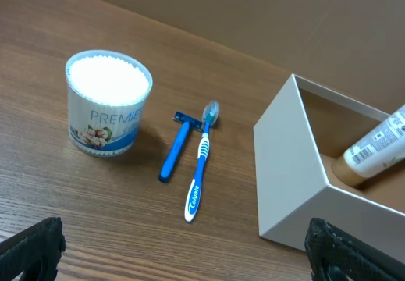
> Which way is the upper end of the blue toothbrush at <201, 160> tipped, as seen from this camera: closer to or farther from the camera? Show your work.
Ends: upper <212, 100>; lower <189, 222>
Axis, lower to upper (right, down, forward): [0.14, -0.68, 0.72]
Result: Farther from the camera.
